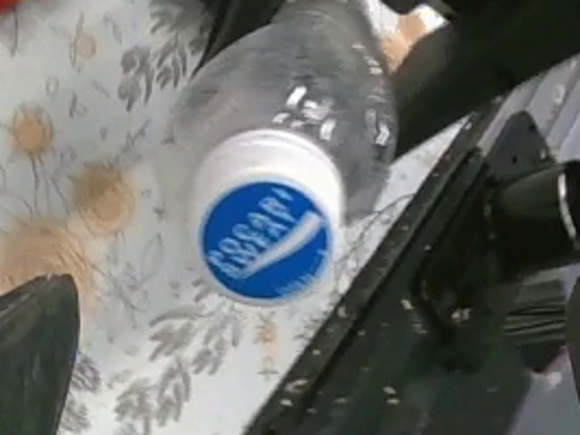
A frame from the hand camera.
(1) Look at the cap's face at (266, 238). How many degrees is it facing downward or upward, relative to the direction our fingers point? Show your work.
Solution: Normal (right, down, forward): [0.02, 0.36, -0.93]
Fingers: [0.04, -0.78, 0.62]
Result: 30° up
